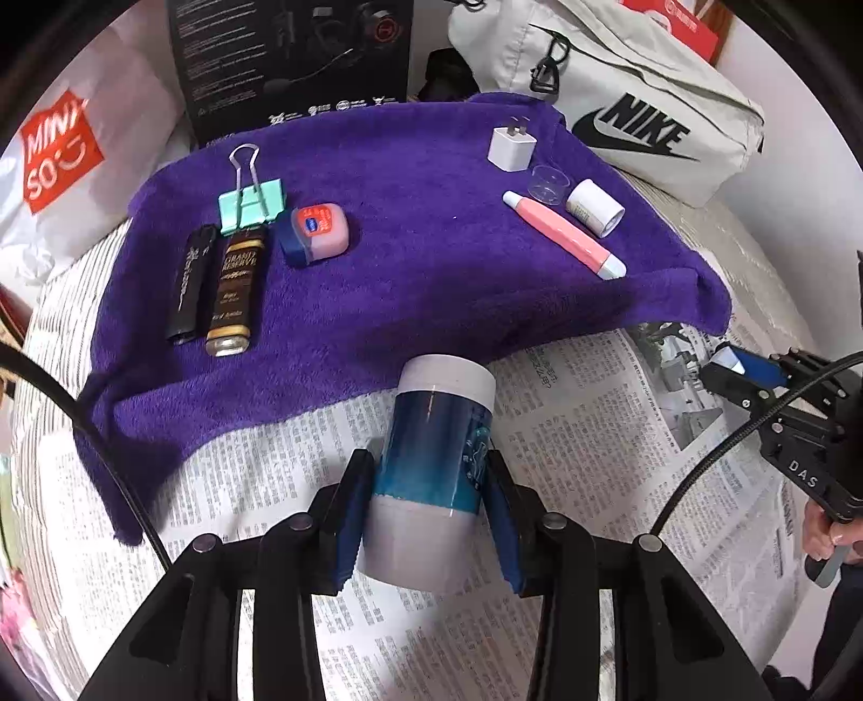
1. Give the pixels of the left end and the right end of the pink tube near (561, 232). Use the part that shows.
(504, 194) and (615, 274)
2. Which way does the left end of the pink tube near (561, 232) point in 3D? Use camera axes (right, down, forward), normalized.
(-0.72, -0.64, 0.27)
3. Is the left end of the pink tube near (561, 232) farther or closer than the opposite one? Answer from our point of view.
farther
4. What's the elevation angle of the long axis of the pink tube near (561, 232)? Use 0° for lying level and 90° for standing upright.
1°
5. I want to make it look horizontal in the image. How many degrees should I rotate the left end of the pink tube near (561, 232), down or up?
turn it 36° down
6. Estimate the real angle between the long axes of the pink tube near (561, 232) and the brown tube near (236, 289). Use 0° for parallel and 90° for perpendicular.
35°
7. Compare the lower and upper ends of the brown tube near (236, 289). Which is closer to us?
lower
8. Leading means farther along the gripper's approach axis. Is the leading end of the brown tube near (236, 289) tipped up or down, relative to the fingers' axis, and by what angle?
52° up
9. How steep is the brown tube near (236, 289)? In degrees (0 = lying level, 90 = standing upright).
0°
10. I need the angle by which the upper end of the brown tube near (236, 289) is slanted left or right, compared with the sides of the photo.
9° right
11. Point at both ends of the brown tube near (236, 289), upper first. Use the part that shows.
(250, 222) and (228, 358)
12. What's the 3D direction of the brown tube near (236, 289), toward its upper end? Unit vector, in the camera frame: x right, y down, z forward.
(-0.20, -0.88, 0.43)
